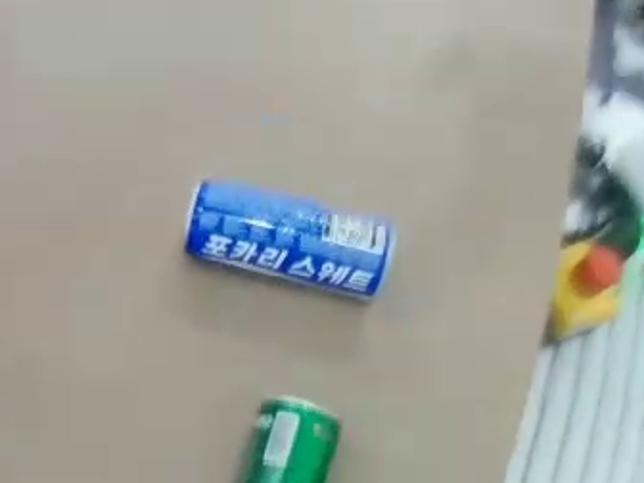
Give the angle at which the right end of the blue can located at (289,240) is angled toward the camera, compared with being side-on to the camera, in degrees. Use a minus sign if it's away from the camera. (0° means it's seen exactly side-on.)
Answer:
-4
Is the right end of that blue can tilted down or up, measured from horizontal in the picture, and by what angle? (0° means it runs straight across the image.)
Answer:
15 deg down
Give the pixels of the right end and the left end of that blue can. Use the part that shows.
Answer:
(388,268) and (188,215)
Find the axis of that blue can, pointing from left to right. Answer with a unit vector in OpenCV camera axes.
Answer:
x=0.96, y=0.27, z=0.11
